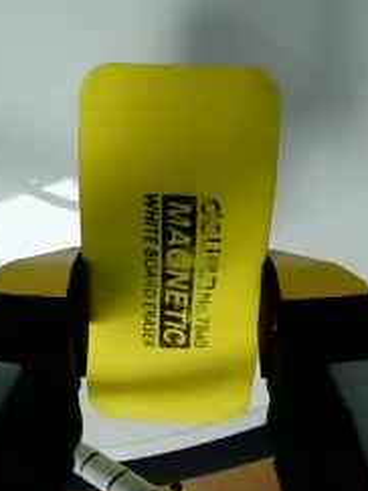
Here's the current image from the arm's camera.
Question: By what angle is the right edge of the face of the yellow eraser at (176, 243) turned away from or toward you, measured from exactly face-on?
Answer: 0°

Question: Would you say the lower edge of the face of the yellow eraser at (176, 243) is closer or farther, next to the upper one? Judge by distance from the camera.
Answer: Farther

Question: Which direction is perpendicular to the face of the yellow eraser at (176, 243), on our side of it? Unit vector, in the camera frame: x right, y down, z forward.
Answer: (0.02, 0.34, -0.94)

